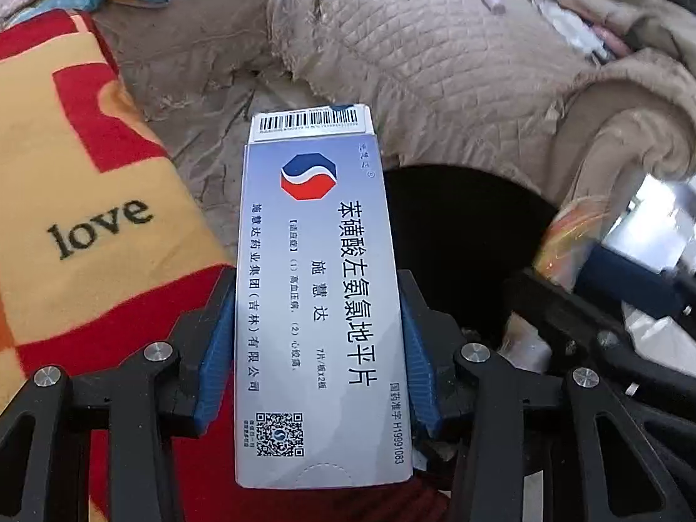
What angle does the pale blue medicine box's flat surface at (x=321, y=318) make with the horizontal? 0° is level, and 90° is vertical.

19 deg

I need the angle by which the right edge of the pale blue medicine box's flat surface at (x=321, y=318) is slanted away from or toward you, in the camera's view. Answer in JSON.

{"direction": "toward", "degrees": 3}

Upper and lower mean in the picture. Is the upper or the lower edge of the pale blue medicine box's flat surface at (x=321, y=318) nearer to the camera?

lower

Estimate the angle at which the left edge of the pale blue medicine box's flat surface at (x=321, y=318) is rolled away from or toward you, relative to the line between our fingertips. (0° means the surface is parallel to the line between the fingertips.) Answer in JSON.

{"direction": "away", "degrees": 5}

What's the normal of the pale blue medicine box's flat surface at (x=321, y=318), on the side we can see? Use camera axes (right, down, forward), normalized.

(0.01, -0.36, -0.93)

